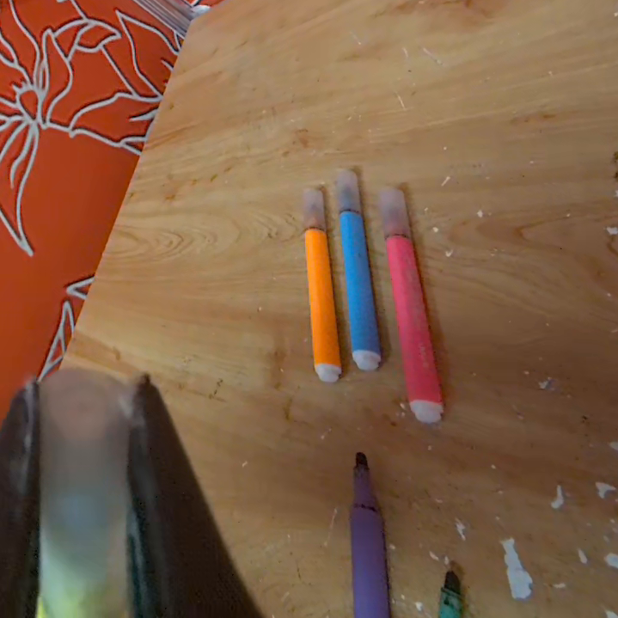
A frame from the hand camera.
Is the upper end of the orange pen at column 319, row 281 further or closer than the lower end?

Further.

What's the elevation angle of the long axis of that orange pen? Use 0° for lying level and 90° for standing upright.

2°.

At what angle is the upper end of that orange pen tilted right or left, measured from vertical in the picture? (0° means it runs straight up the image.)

Left by 5°.

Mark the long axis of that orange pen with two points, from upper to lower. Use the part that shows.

column 311, row 188 and column 329, row 382

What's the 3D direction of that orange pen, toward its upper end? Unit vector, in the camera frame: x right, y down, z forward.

x=-0.02, y=-0.86, z=0.51

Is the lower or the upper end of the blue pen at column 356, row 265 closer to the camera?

Lower.

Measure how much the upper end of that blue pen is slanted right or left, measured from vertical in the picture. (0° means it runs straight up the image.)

Left by 6°.

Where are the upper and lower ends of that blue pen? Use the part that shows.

column 346, row 170 and column 368, row 369

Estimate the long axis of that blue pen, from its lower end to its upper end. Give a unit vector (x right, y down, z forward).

x=0.01, y=-0.87, z=0.49

